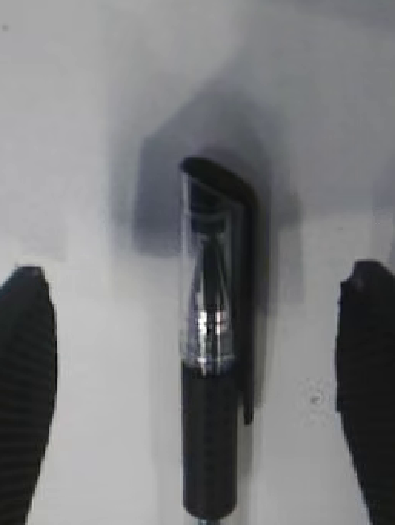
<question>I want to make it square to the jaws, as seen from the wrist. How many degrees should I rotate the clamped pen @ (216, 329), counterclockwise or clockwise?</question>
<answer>Turn it 1° counterclockwise.</answer>
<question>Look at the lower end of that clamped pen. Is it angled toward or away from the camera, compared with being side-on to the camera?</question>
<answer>Away.</answer>
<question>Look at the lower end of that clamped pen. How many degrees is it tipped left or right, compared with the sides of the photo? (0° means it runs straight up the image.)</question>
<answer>2° left.</answer>
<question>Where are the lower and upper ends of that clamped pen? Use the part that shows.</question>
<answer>(210, 523) and (222, 159)</answer>
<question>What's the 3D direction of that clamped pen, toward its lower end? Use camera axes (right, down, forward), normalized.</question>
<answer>[-0.02, 0.91, 0.41]</answer>
